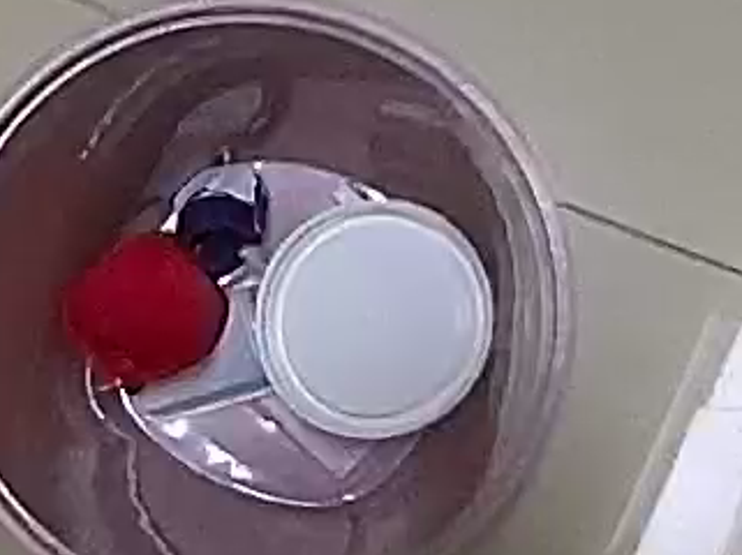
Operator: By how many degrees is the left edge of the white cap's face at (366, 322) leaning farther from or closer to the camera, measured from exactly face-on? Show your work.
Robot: Normal (right, down, forward): x=-0.05, y=-0.07, z=-1.00
Result: 3 degrees farther from the camera
